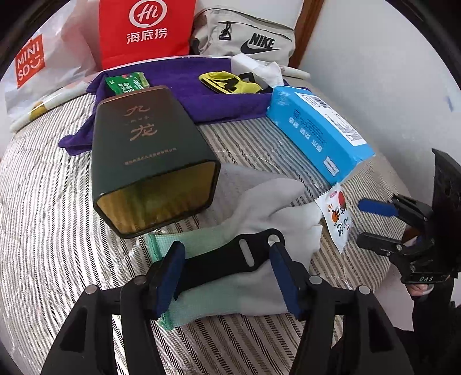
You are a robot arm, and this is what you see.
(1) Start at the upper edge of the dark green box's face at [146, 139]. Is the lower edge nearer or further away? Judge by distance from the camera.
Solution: Nearer.
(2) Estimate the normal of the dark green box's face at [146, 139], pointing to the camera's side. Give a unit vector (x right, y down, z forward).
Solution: x=0.20, y=-0.57, z=-0.80
